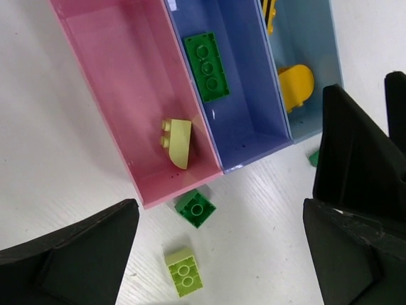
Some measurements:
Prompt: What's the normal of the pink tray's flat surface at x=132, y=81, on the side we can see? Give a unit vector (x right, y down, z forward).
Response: (0.29, 0.15, -0.95)

